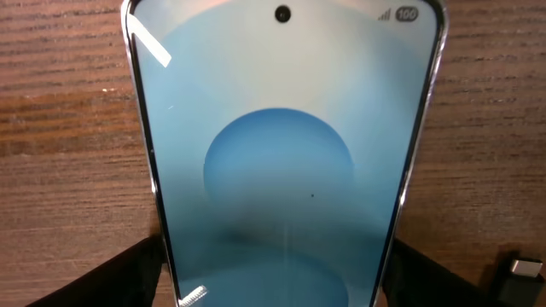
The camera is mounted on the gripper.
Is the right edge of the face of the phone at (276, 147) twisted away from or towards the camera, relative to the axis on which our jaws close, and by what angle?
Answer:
0 degrees
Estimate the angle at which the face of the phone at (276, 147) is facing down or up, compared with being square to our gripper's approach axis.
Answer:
5 degrees up
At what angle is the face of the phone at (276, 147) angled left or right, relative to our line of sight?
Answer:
1 degree right
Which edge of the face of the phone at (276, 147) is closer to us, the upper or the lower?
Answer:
the upper edge
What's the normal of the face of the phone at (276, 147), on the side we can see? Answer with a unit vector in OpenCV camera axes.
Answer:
(0.00, 0.36, -0.93)
